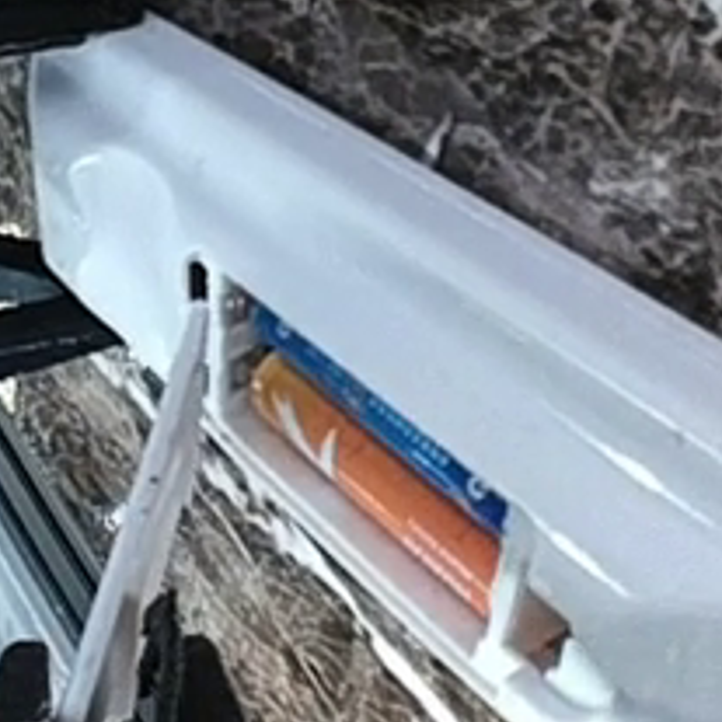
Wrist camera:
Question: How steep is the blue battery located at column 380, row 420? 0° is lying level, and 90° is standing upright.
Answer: 4 degrees.

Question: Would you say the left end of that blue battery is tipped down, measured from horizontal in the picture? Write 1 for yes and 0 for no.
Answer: 0

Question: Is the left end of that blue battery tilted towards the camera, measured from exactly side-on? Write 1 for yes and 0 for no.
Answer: 0

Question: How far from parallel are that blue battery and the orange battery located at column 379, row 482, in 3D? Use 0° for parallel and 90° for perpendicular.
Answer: 1 degree.

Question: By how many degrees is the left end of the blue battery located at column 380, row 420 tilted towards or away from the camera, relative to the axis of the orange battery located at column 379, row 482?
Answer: 1 degree away from the camera.

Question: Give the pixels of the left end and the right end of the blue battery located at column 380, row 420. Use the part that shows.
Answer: column 254, row 314 and column 506, row 525

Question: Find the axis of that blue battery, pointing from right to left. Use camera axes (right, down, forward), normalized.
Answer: (-0.58, -0.46, 0.67)

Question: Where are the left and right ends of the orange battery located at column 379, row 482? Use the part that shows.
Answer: column 254, row 370 and column 504, row 592

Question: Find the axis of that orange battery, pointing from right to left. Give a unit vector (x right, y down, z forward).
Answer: (-0.59, -0.47, 0.65)

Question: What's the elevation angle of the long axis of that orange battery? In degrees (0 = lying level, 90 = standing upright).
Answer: 4 degrees.

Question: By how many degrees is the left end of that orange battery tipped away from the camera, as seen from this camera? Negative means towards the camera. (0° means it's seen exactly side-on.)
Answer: 37

